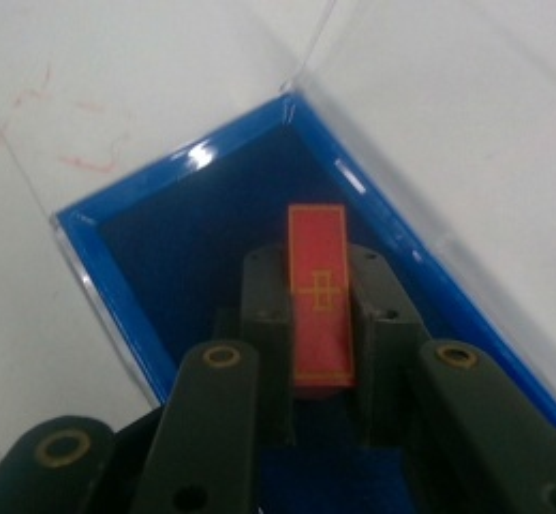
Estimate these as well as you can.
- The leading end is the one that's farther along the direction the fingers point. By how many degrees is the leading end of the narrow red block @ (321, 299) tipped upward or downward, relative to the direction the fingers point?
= 50 deg upward
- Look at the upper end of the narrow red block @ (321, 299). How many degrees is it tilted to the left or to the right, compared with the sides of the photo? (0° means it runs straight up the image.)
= 1 deg to the left
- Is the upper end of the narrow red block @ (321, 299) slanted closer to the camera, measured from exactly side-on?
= no
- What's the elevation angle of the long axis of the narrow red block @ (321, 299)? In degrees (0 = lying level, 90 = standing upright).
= 1 deg
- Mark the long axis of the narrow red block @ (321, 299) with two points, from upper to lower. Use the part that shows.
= (318, 205) and (323, 397)
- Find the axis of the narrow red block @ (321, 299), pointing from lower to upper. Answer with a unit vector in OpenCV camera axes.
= (0.01, -0.93, 0.37)
